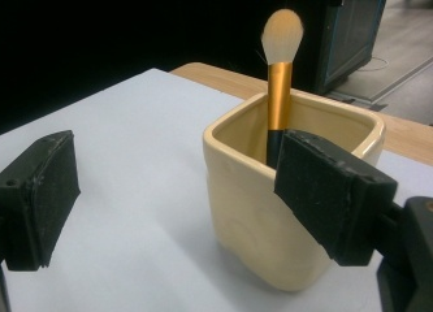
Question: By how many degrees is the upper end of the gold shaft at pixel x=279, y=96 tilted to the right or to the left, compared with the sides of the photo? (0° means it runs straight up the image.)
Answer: To the right by 1 degree

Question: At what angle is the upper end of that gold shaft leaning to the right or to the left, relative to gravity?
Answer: To the left by 4 degrees

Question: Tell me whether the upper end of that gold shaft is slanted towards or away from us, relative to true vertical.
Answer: Away from us

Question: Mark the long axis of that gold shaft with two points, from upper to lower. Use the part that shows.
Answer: x=279, y=62 and x=278, y=129

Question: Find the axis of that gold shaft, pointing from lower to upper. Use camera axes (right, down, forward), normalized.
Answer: [0.00, -1.00, -0.08]

